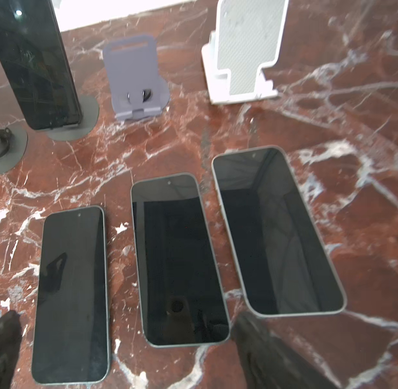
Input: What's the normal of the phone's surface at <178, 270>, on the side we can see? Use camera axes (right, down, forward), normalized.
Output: (0.07, -0.41, -0.91)
